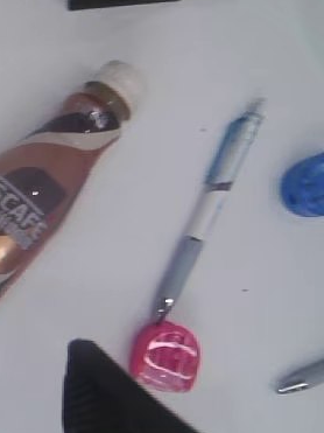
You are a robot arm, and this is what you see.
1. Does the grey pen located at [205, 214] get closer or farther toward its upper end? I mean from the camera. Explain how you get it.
Ends: upper [258, 98]; lower [157, 322]
Axis, lower to upper (right, down, forward): [0.38, -0.91, 0.17]
Result: Farther
